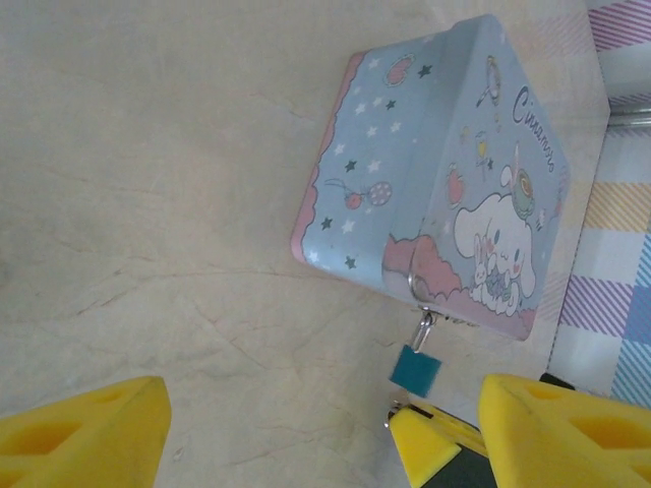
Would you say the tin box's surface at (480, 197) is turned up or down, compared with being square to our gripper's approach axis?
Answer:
Up.
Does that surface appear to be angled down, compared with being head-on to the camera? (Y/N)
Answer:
Y
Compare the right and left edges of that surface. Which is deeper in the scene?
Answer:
Right.
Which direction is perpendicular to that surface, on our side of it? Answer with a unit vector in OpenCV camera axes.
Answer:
[0.69, 0.14, -0.71]
